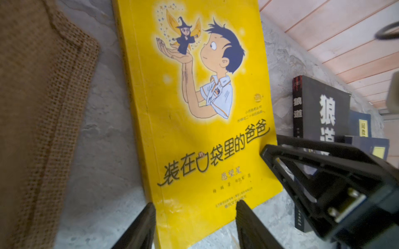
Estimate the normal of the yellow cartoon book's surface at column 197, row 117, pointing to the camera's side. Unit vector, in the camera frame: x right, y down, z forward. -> x=0.45, y=-0.04, z=-0.89
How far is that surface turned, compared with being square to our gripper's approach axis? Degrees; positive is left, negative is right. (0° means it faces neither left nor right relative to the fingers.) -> -29
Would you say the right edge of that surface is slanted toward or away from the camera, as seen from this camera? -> Away.
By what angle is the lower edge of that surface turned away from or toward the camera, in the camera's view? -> Toward by 6 deg.
